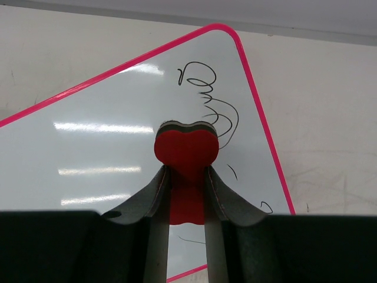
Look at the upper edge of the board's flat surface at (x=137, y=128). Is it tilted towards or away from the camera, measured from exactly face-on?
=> towards
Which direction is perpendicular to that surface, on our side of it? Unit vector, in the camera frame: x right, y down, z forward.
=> [0.05, 0.29, -0.95]
